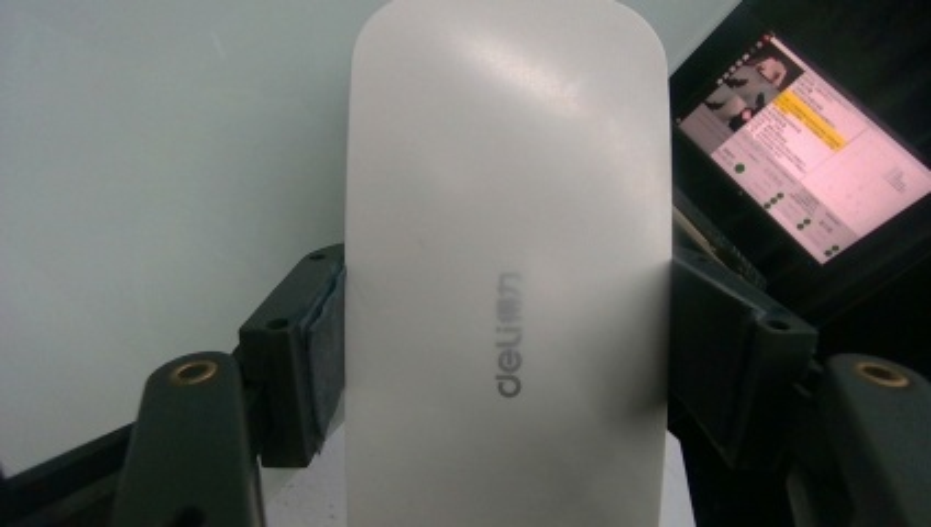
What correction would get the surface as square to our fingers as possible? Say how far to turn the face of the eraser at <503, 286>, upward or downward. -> Turn it downward by 20 deg
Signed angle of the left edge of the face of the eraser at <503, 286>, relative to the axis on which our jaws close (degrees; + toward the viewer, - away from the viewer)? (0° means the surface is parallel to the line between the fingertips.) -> 0
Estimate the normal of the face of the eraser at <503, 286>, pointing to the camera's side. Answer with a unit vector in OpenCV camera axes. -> x=0.01, y=-0.03, z=-1.00
